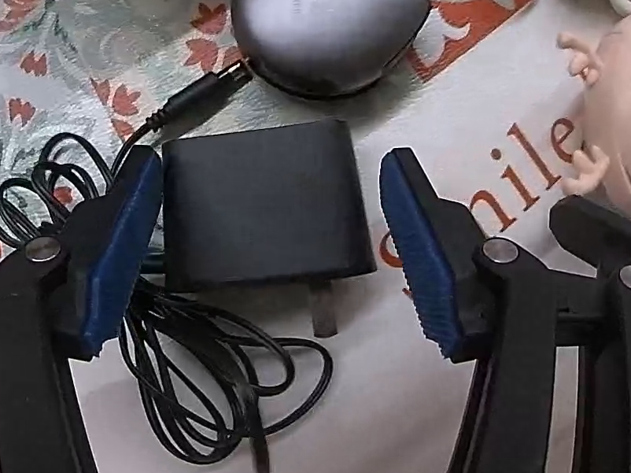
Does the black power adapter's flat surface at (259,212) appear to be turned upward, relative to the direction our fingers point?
yes
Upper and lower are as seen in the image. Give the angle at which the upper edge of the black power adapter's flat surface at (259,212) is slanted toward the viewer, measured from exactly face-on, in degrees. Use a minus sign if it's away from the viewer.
-9
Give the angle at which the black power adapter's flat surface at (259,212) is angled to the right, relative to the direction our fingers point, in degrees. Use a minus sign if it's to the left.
-9
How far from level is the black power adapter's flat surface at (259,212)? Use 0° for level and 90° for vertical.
8 degrees
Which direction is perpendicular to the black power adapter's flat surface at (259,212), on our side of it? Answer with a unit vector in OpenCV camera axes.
(-0.01, -0.10, -0.99)
